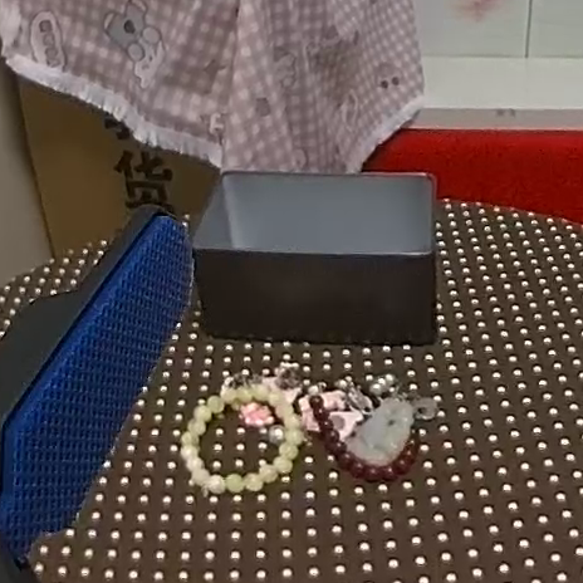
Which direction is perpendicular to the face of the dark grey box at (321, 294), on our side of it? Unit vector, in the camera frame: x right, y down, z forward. [-0.16, 0.60, -0.78]
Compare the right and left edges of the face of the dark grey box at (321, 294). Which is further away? Left.
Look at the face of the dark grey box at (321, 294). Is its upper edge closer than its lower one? Yes.
